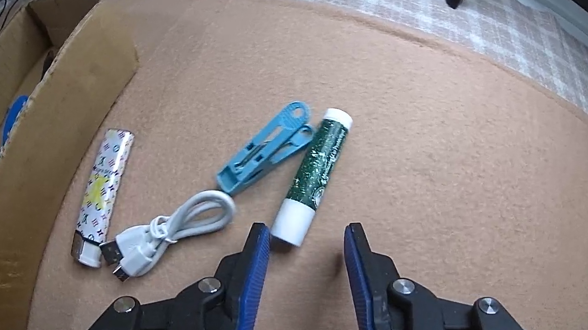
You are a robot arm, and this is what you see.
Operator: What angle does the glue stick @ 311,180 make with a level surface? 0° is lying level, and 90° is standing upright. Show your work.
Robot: Ends: upper 342,110; lower 280,250
Axis, lower to upper (right, down, forward): [0.41, -0.86, 0.31]
Up: [-0.03, -0.36, -0.93]
Result: 0°
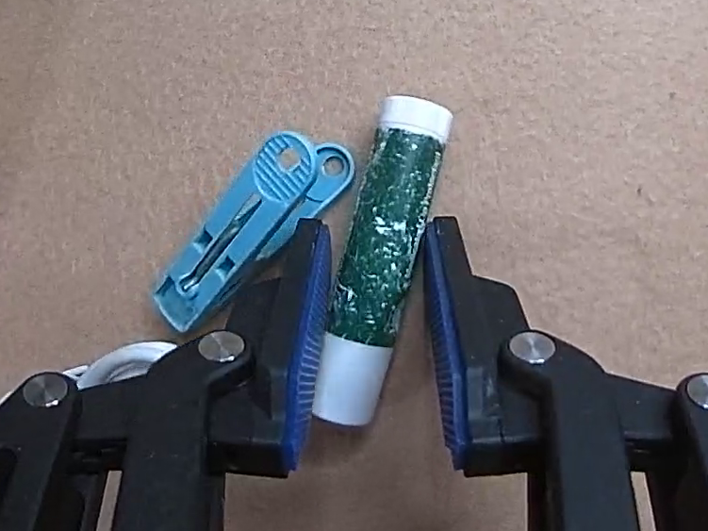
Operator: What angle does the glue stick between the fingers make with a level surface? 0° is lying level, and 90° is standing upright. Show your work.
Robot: Ends: upper 417,97; lower 337,424
Axis, lower to upper (right, down, forward): [0.24, -0.97, -0.03]
Up: [-0.13, 0.00, -0.99]
Result: 0°
